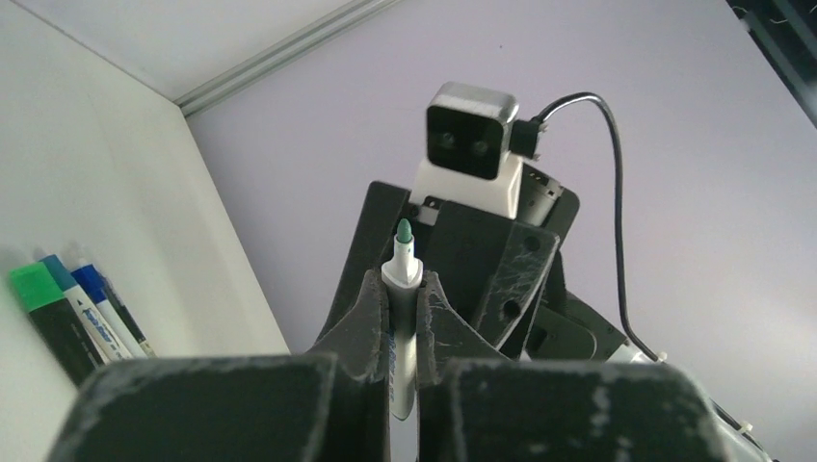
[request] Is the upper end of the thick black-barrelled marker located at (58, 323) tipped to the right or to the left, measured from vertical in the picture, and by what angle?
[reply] 30° to the left
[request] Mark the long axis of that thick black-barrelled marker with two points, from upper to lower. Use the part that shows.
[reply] (24, 266) and (90, 379)
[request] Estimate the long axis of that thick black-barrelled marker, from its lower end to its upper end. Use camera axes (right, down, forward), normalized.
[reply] x=-0.41, y=-0.91, z=-0.11
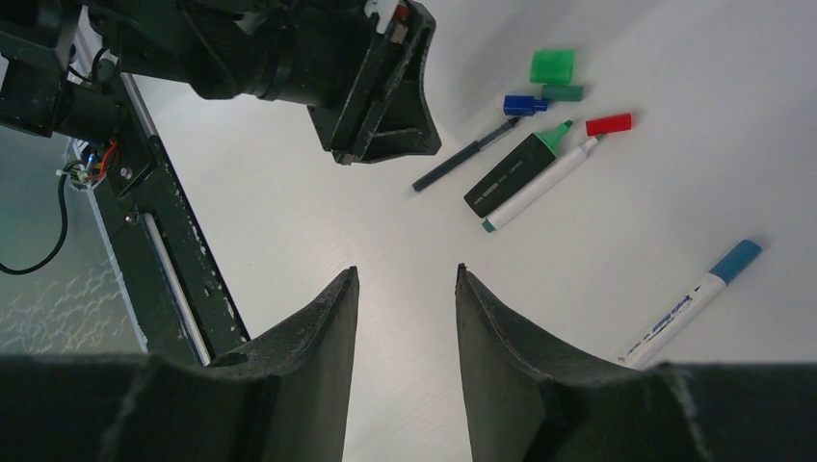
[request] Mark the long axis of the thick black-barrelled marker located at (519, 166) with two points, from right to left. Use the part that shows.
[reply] (572, 121) and (471, 208)
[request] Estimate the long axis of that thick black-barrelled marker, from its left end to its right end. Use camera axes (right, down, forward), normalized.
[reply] x=0.73, y=-0.65, z=-0.23
